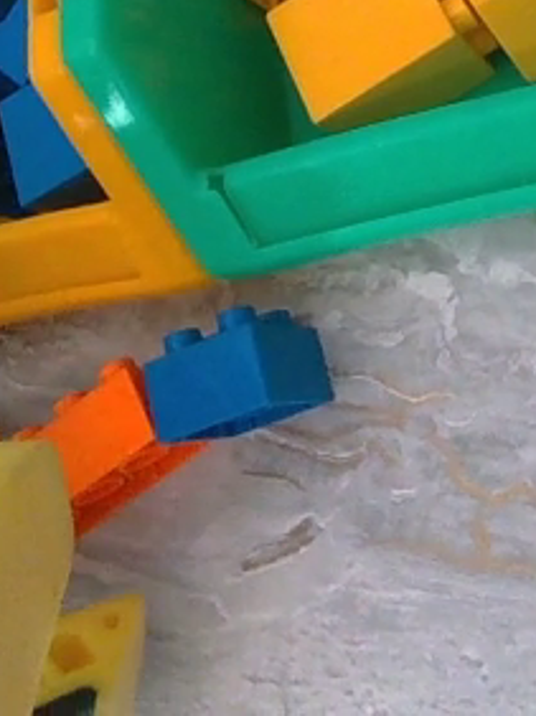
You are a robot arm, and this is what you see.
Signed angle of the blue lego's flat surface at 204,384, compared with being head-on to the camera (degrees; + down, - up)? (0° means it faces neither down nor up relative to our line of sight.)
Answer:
1
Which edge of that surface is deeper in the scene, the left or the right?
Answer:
Left.
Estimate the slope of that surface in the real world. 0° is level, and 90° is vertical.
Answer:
1 degree.
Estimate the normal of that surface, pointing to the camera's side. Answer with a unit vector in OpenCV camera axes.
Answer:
[-0.52, 0.00, -0.86]
